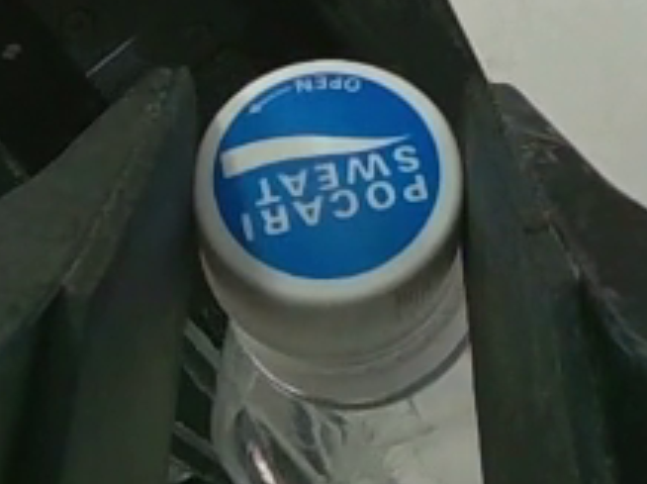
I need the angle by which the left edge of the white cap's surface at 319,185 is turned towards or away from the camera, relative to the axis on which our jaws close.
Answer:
away from the camera by 3°
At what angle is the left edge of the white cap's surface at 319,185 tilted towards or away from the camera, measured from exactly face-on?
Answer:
away from the camera by 4°
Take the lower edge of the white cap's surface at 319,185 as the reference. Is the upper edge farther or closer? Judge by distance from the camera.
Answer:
farther
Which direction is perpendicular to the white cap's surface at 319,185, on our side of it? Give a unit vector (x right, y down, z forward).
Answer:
(-0.06, -0.19, -0.98)
